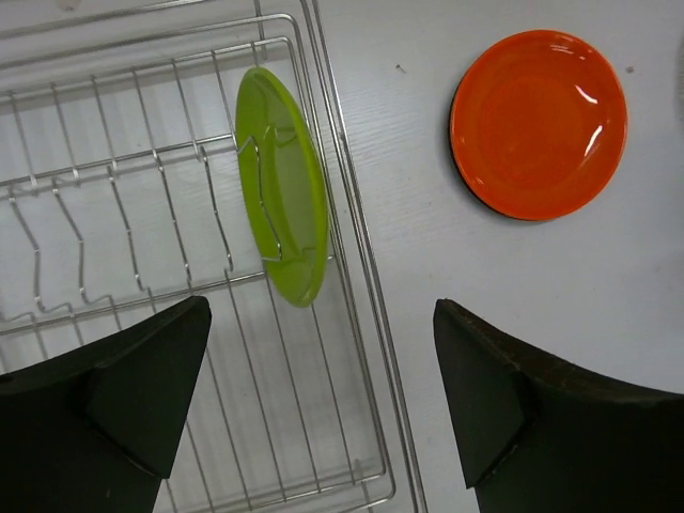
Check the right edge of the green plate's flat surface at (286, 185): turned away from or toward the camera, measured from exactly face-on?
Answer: Toward.
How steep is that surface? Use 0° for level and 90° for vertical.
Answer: 72 deg.
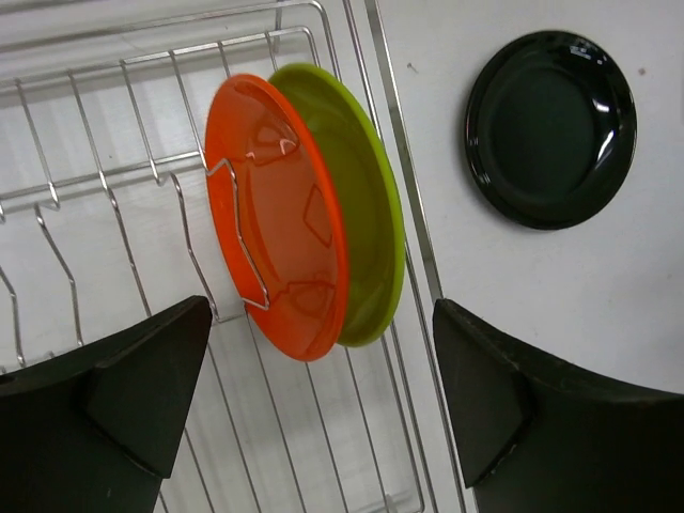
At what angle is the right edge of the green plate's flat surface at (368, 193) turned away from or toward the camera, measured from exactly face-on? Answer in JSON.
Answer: {"direction": "toward", "degrees": 52}
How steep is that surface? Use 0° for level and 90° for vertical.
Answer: 69 deg.
